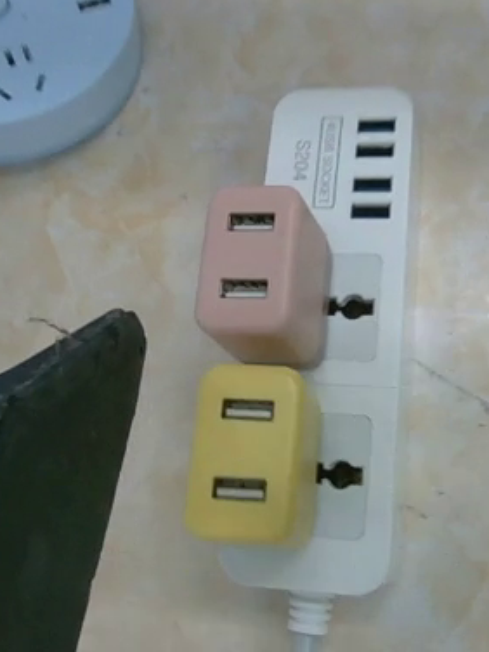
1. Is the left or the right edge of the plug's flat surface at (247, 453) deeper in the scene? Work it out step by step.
Normal (right, down, forward): (-0.20, -0.26, -0.94)
Result: The left edge.
